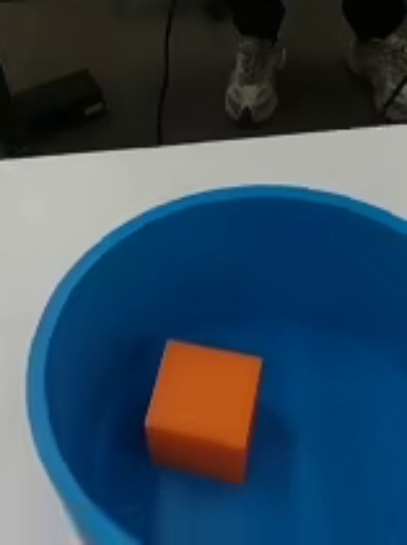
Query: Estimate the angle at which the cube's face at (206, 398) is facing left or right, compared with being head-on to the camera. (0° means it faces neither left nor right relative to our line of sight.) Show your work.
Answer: Normal (right, down, forward): x=-0.07, y=-0.59, z=-0.80
Result: 4° left
